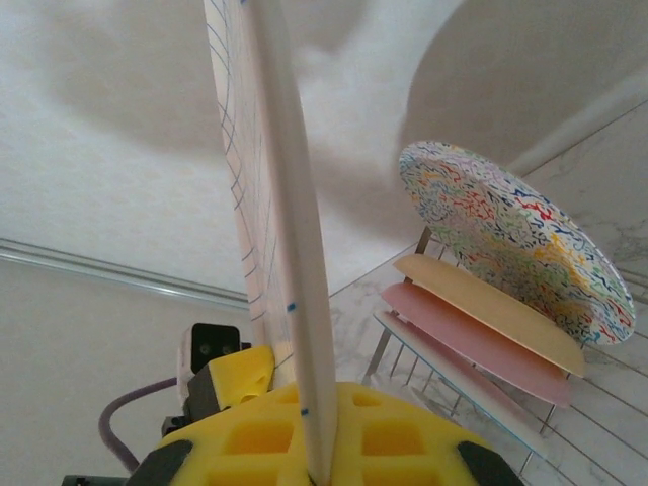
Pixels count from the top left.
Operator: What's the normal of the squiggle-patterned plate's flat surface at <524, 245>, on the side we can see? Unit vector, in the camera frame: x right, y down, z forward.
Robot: (-0.73, 0.68, -0.07)
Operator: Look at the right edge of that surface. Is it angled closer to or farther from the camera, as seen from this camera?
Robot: Closer.
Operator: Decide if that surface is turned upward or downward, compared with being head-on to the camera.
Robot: Down.
